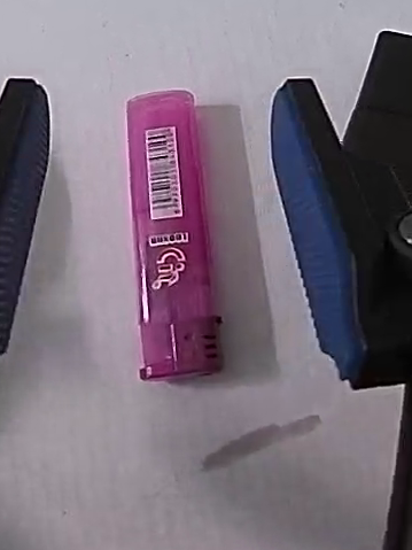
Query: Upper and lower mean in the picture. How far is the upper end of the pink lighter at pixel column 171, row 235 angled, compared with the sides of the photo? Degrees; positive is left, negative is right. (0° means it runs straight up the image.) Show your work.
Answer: Ends: upper column 156, row 92; lower column 186, row 376
Result: 6
